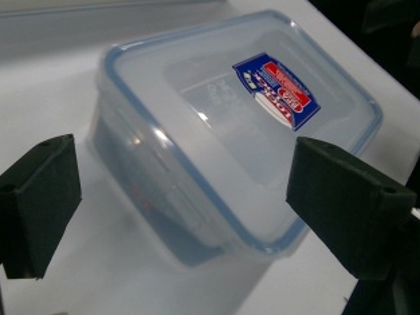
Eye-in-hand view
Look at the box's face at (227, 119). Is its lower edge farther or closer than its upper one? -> Closer.
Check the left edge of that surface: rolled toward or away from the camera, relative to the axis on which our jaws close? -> Toward.
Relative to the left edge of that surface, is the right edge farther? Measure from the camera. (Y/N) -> Y
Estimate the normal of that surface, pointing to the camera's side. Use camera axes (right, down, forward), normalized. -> x=0.49, y=-0.49, z=-0.72
